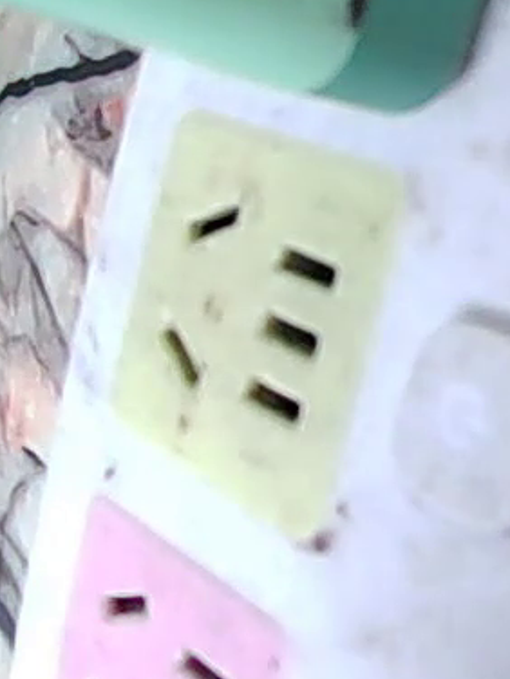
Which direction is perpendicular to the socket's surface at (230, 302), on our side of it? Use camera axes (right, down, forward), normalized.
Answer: [-0.75, -0.05, -0.66]
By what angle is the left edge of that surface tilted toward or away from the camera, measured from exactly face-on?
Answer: Away by 50 degrees
